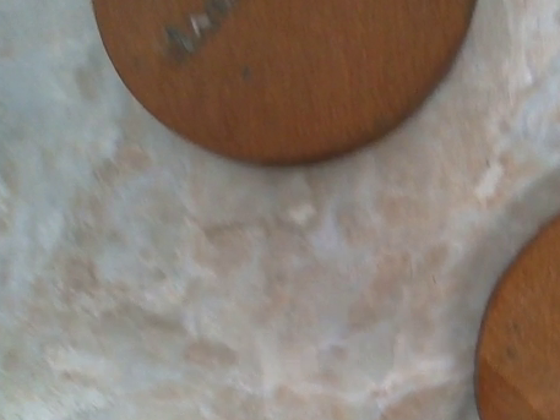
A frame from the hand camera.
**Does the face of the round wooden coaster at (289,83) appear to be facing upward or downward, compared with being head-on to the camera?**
upward

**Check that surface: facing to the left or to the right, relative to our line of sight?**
to the left

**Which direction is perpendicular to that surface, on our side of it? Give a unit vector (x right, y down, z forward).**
(-0.29, -0.12, -0.95)

